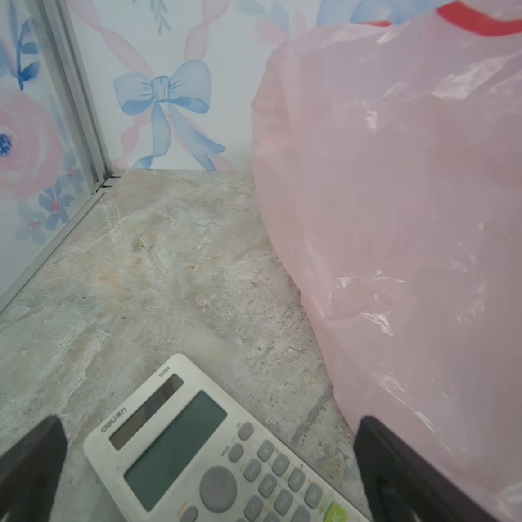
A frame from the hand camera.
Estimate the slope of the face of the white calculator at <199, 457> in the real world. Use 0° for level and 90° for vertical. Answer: 0 degrees
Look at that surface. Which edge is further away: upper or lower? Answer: upper
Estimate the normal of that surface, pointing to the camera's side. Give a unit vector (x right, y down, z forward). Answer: x=0.02, y=-0.76, z=-0.65
